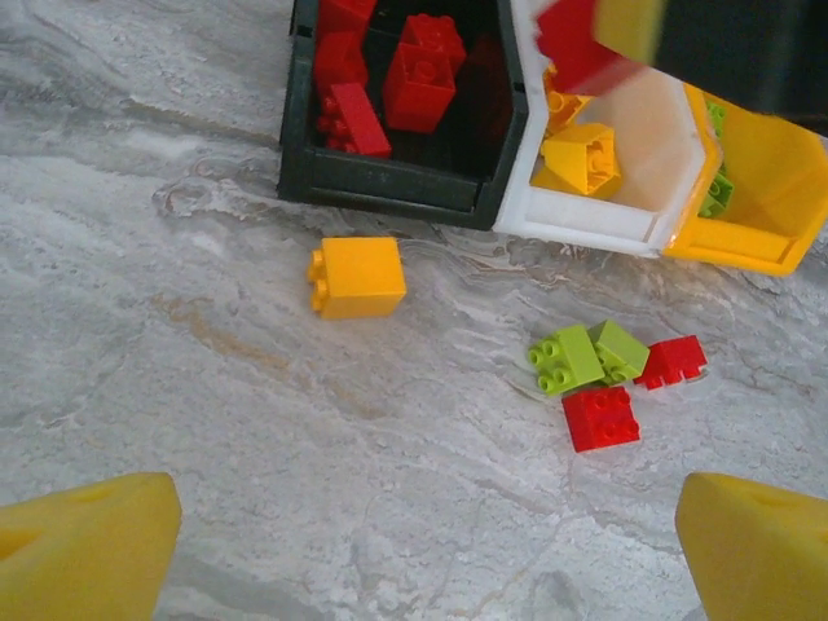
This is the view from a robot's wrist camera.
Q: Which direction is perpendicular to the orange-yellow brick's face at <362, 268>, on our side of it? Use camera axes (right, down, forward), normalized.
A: [0.31, -0.34, -0.89]
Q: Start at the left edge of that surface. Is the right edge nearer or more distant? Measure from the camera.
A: More distant
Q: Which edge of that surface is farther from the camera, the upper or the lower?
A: The upper edge
